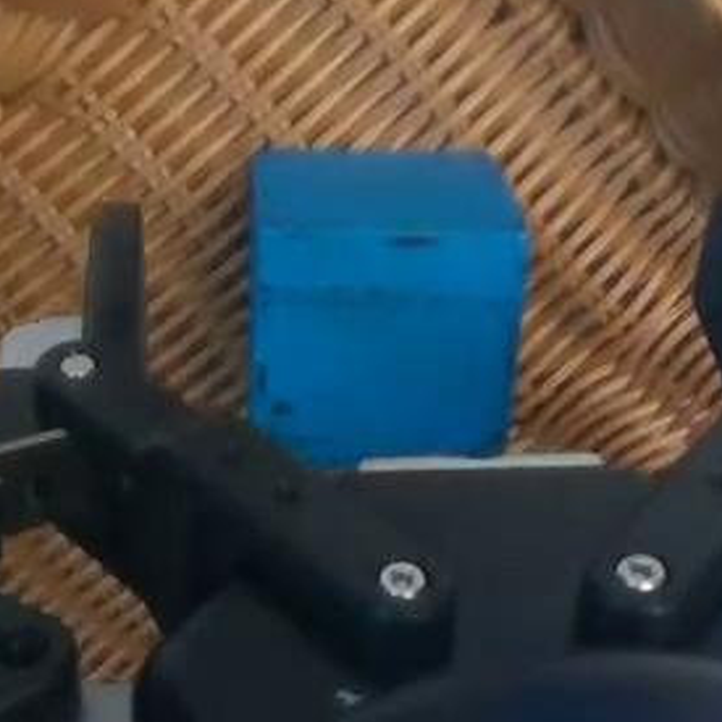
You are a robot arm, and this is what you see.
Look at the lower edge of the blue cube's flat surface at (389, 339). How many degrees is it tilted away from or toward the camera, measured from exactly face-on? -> 23° away
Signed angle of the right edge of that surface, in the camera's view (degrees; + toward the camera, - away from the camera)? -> -2
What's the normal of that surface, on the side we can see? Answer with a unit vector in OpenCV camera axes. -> x=0.02, y=0.40, z=-0.92
